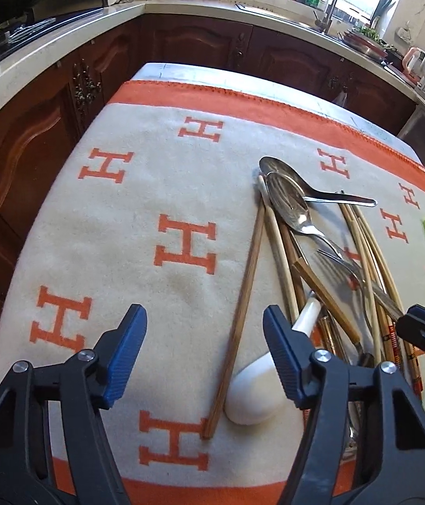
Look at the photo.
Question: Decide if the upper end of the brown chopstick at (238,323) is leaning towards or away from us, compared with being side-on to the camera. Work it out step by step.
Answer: Ends: upper (262,200); lower (206,441)
Axis, lower to upper (right, down, forward): [0.24, -0.86, 0.45]
Result: Away from us

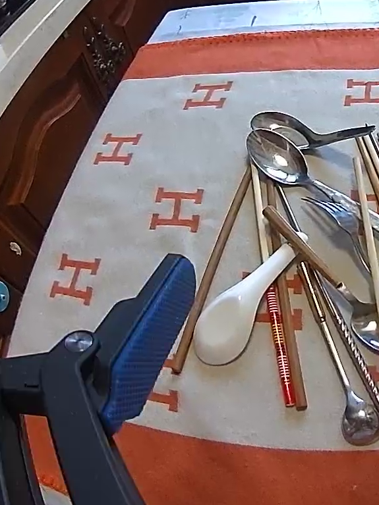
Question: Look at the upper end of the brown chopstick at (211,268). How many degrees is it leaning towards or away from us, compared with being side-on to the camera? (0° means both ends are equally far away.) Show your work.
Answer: Ends: upper (252,162); lower (173,373)
Axis, lower to upper (right, down, forward): [0.37, -0.86, 0.35]
Result: 22 degrees away from us

